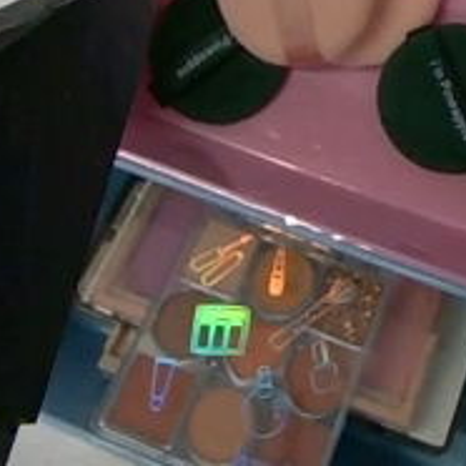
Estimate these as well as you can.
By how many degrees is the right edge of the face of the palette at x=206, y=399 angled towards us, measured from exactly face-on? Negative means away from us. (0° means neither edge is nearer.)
10

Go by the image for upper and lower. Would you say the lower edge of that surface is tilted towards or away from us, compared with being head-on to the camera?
Towards.

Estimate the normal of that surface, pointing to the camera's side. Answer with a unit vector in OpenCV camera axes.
[-0.15, -0.29, -0.95]

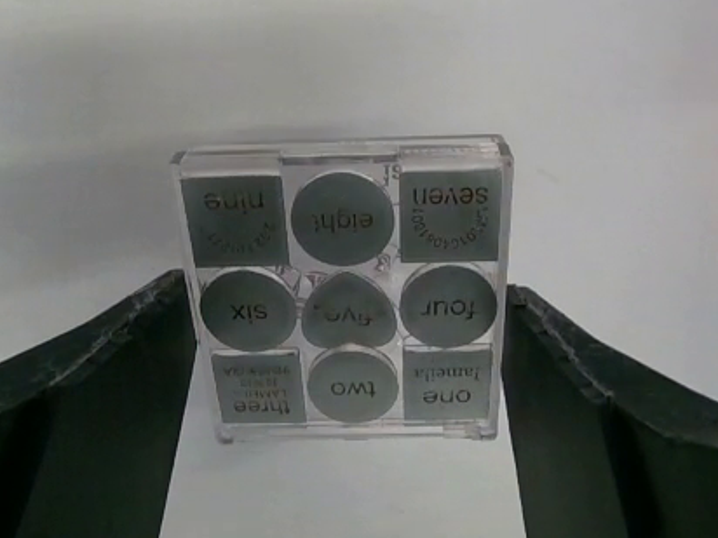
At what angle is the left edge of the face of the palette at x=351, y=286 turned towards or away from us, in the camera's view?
Away by 3°.

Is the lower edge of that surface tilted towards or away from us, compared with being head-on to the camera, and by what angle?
Away by 30°.

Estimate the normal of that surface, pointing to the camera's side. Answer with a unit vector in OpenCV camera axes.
[-0.03, 0.47, -0.88]

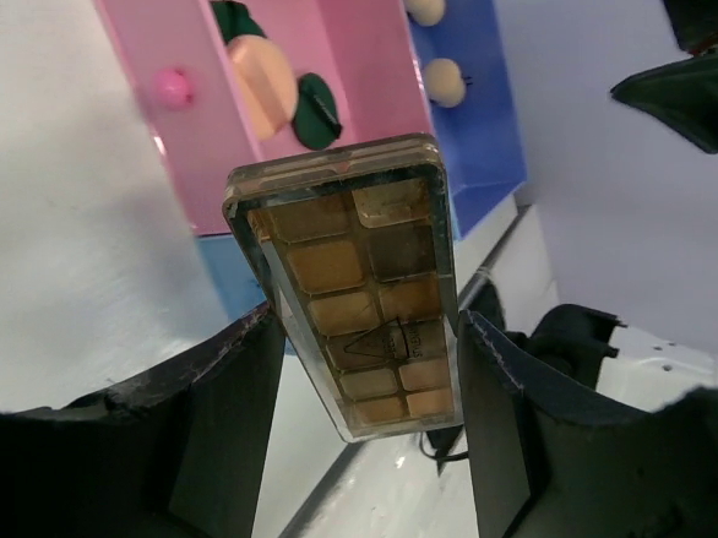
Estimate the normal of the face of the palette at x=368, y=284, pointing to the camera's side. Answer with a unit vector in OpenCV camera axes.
[0.00, 0.69, -0.72]

